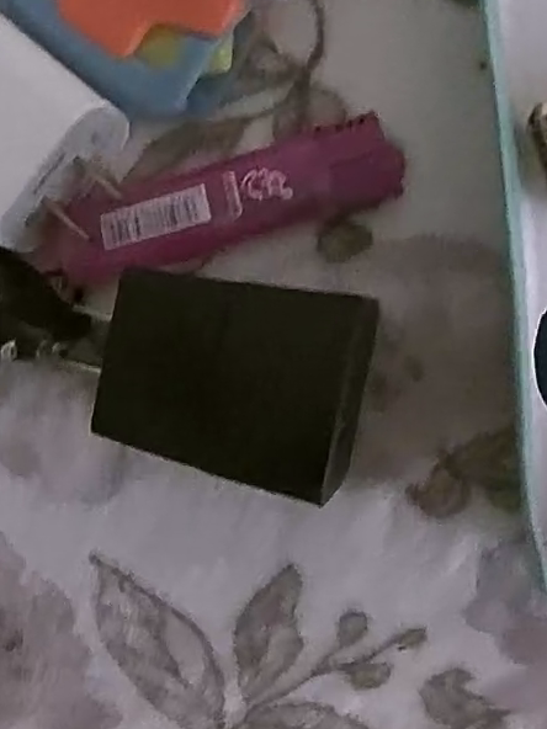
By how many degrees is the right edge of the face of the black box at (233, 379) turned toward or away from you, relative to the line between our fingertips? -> toward by 20 degrees
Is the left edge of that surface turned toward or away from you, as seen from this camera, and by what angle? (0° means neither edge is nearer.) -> away by 19 degrees
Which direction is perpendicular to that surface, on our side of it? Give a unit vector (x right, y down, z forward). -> x=-0.27, y=0.07, z=-0.96
